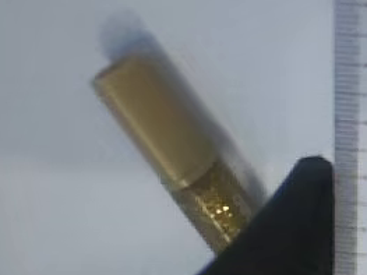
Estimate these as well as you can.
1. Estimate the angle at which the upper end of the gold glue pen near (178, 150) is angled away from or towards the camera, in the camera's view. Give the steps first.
Ends: upper (121, 59); lower (235, 241)
Axis, lower to upper (right, down, forward): [-0.50, -0.81, -0.30]
Result: towards by 19 deg
